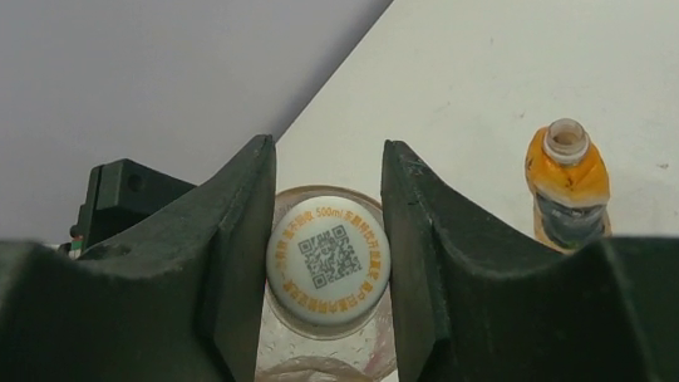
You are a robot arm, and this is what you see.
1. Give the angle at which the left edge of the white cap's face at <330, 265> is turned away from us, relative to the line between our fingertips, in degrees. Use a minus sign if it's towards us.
-1
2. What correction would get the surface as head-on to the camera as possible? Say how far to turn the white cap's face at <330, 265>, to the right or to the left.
0°.
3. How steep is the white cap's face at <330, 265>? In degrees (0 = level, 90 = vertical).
29°.
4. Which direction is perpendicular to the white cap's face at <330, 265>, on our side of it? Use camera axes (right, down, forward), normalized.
[0.02, -0.17, -0.99]
